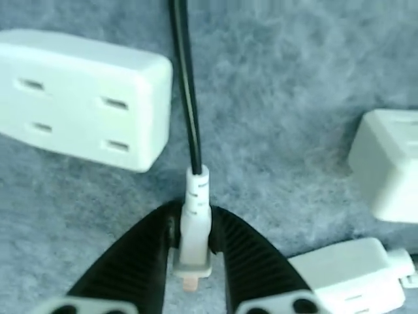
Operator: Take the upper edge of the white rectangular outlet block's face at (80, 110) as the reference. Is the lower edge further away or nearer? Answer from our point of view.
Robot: Further away.
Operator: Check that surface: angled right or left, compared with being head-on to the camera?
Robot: Left.
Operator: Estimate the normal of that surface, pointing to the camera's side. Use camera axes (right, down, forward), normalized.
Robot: (-0.16, 0.50, -0.85)
